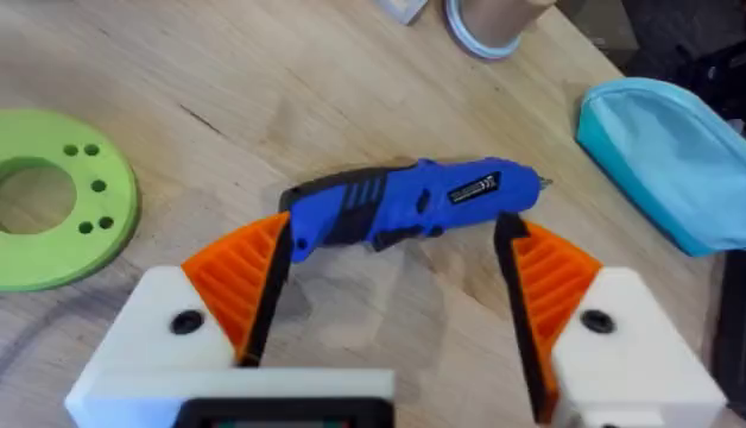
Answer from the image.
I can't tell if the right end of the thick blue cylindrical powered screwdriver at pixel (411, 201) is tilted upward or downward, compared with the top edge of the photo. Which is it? upward
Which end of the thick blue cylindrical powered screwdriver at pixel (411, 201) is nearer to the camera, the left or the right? the left end
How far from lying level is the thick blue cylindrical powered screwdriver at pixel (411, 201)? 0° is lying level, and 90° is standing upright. 4 deg
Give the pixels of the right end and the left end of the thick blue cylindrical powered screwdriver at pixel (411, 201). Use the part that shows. (545, 180) and (282, 222)
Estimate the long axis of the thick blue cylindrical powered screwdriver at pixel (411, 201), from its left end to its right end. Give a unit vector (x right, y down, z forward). [0.91, -0.15, 0.38]
